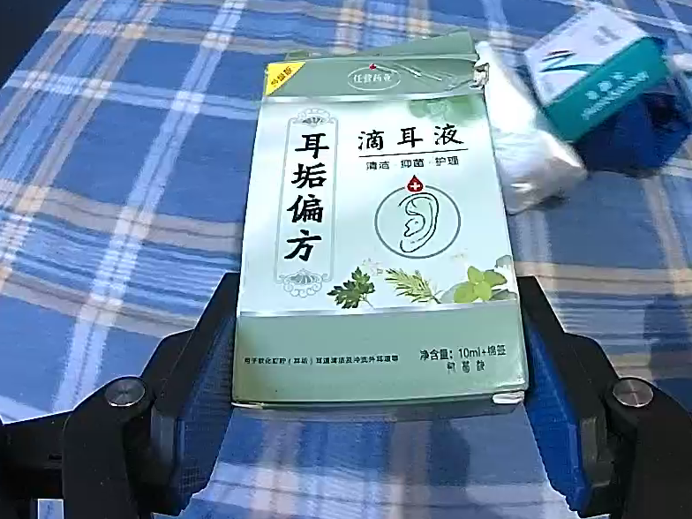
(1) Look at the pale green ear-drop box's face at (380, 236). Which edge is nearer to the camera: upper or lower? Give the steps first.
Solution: Normal (right, down, forward): [-0.11, -0.41, -0.90]
Result: Lower.
